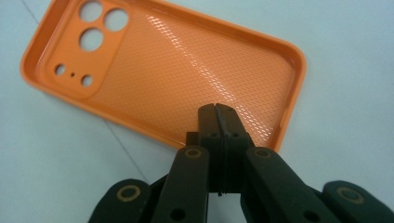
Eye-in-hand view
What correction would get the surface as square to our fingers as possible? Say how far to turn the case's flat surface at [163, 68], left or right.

turn it right by 6°

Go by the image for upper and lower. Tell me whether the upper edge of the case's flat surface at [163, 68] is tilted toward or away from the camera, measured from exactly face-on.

away

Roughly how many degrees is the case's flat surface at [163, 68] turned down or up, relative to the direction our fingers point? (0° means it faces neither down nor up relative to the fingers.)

up by 26°

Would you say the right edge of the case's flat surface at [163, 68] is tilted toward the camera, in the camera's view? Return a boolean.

true

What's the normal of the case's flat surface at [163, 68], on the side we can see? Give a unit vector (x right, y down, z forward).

[-0.09, -0.15, -0.99]

